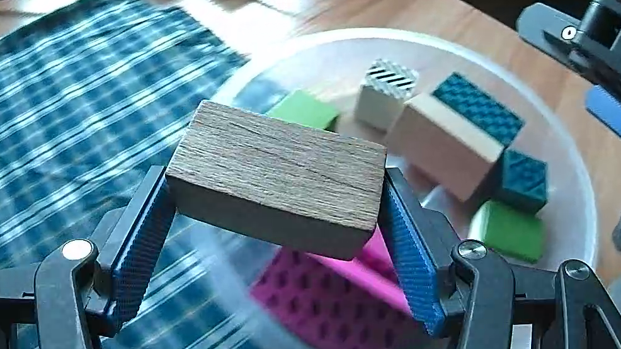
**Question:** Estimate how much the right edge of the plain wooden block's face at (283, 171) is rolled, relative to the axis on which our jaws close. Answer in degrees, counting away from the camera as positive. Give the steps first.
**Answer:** Normal (right, down, forward): (0.15, -0.43, -0.89)
Line between the fingertips: (0.99, -0.01, 0.11)
Result: 3

